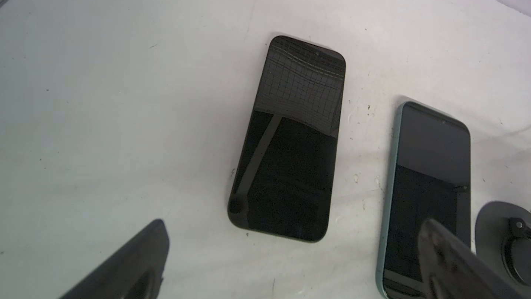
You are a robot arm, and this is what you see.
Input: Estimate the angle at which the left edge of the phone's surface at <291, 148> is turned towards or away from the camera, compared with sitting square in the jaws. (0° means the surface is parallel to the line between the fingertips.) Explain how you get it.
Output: Normal (right, down, forward): (0.13, -0.18, -0.97)
Line between the fingertips: (0.99, 0.01, -0.11)
Result: towards by 13°
